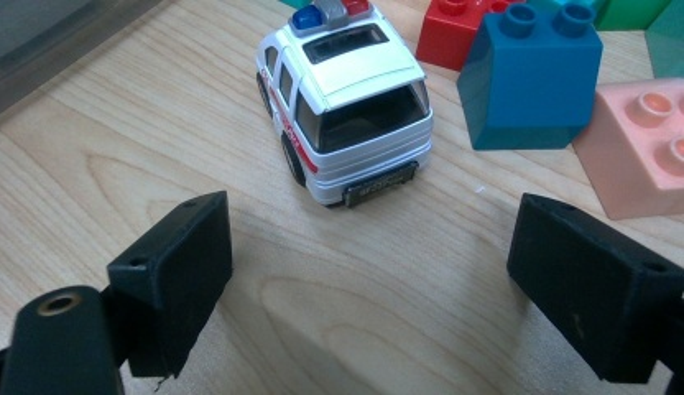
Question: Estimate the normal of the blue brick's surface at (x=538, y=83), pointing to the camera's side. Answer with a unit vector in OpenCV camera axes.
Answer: x=0.00, y=0.30, z=-0.95

